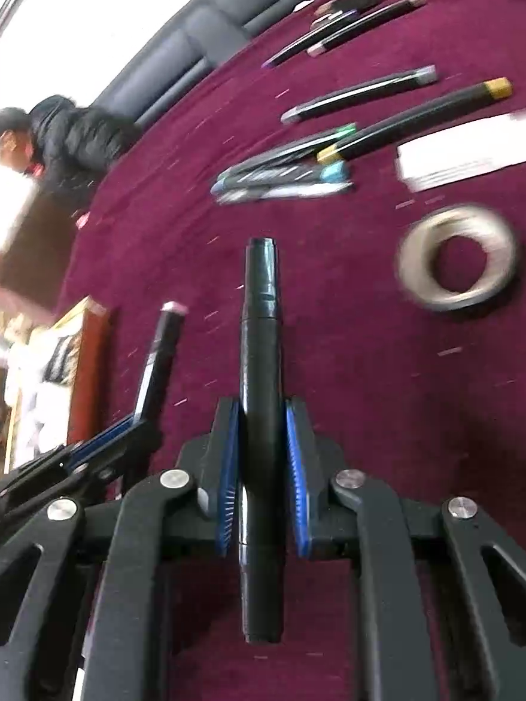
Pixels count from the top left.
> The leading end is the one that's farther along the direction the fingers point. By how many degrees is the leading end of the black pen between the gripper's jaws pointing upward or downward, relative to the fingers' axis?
51 degrees upward.
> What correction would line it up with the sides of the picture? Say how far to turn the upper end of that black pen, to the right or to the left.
Turn it 1 degree to the right.
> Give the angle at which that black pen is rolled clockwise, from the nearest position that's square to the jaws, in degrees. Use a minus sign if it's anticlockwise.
-1
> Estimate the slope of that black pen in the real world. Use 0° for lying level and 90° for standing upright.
3 degrees.
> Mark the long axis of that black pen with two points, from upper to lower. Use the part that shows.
(260, 238) and (266, 642)
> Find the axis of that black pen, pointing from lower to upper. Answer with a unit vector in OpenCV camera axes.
x=-0.01, y=-0.94, z=0.33
